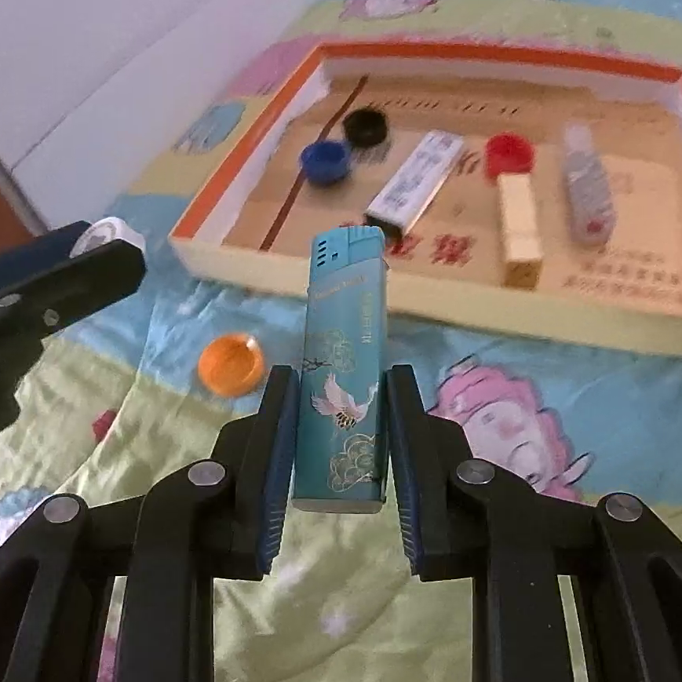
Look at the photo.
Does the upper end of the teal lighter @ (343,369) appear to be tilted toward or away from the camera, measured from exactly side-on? Away.
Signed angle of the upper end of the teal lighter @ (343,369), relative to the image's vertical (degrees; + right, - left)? 4
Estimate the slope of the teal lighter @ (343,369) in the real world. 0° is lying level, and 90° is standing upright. 7°.
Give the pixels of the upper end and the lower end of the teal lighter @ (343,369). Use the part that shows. (352,225) and (333,513)
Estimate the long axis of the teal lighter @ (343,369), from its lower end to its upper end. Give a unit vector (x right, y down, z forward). x=0.06, y=-0.92, z=0.40
